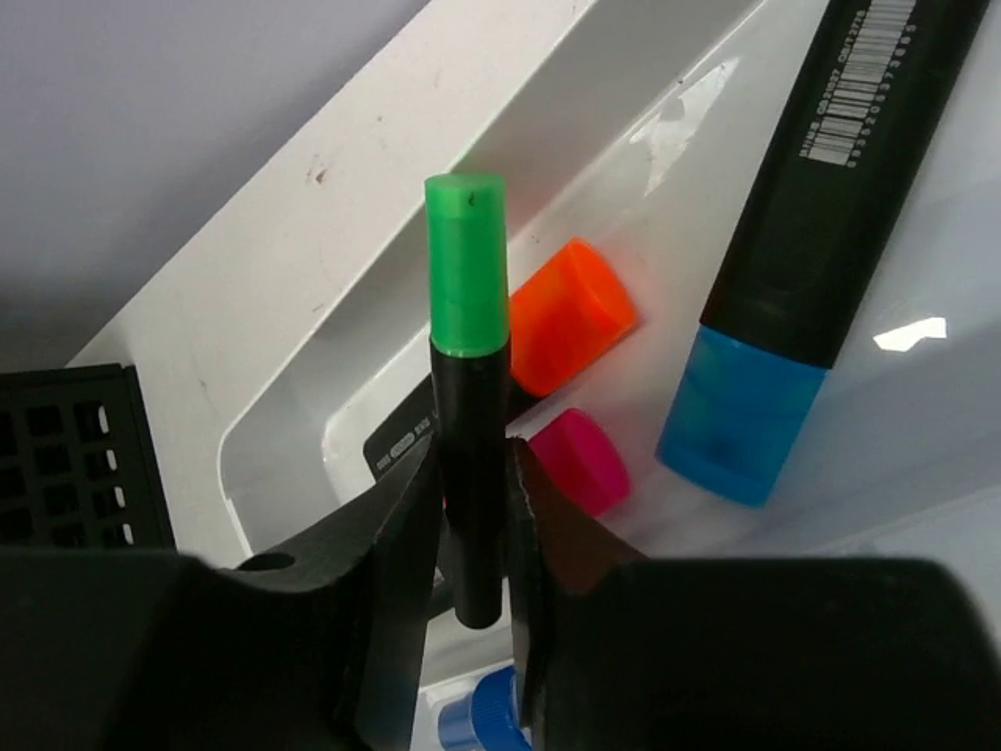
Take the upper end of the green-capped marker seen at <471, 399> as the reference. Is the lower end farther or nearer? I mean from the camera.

Farther

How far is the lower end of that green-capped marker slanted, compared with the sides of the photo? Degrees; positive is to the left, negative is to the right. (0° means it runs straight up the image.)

-2

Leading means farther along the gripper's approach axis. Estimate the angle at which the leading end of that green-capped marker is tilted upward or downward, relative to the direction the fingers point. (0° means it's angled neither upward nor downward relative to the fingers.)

Upward by 69 deg

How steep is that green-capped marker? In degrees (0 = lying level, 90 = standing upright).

17 deg

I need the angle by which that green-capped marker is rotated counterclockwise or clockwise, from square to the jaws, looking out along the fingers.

Counterclockwise by 1 deg

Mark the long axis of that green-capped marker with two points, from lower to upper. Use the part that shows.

<478, 627> and <465, 174>

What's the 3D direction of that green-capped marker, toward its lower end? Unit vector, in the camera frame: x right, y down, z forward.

[0.00, 0.88, 0.48]

